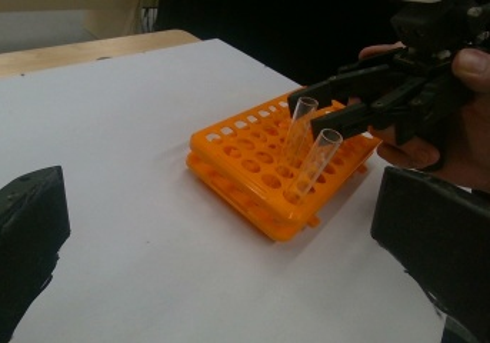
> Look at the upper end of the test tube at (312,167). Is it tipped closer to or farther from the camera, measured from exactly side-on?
Closer to the camera.
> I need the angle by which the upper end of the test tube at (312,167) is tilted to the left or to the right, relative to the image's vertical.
To the right by 32°.
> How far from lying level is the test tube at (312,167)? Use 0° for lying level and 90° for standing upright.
82°.
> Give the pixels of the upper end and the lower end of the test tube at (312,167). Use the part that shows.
(335,130) and (290,202)
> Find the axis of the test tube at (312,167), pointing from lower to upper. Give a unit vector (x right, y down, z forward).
[0.25, -0.65, -0.72]
